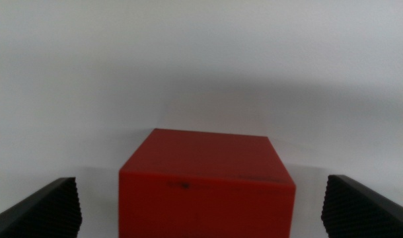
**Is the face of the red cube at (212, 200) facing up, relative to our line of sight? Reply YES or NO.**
NO

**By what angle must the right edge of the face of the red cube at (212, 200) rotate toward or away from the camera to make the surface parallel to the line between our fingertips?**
turn it 3° away from the camera

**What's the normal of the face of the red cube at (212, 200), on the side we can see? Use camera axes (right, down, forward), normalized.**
(-0.02, 0.20, -0.98)

